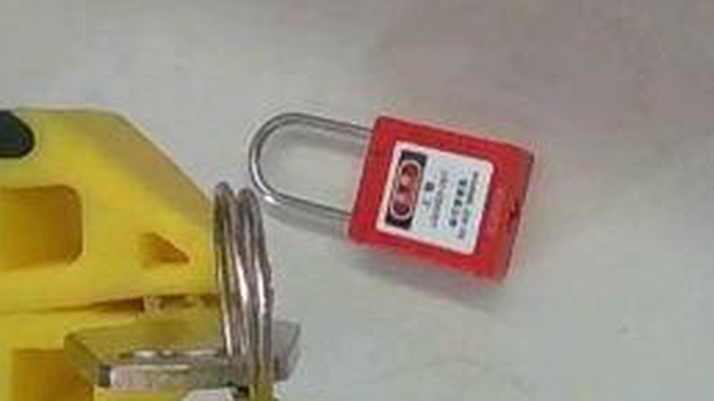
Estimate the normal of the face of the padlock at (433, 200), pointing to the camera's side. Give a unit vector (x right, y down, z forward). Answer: [-0.33, -0.07, -0.94]
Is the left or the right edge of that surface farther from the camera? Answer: left
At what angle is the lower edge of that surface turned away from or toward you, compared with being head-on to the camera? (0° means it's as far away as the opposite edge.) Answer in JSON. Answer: {"direction": "toward", "degrees": 4}
